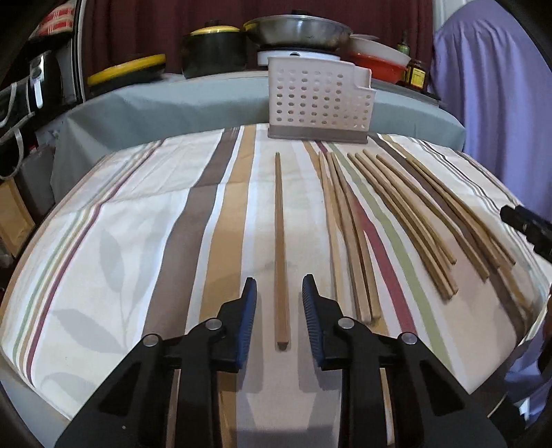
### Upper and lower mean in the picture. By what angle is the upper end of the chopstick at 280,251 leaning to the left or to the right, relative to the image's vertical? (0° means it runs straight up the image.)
To the left by 1 degree.

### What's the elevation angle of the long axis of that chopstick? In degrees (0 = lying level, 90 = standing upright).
0 degrees.

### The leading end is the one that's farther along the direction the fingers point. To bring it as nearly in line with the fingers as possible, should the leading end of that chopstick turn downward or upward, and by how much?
Turn it downward by 28 degrees.

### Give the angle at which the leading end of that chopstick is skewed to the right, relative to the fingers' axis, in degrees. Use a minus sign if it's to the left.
-1

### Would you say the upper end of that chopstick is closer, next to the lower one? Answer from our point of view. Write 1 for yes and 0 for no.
0

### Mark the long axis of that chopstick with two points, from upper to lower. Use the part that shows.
277,152 and 282,350

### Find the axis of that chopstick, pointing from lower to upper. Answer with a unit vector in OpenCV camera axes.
x=0.00, y=-0.66, z=0.75

